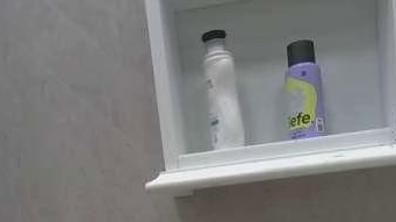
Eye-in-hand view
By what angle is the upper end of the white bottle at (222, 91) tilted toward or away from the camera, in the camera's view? away from the camera by 17 deg
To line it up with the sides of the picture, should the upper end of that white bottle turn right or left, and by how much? turn it right by 8 deg
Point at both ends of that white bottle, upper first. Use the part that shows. (213, 30) and (230, 147)
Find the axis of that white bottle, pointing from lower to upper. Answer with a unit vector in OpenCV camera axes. (-0.14, -0.95, 0.27)
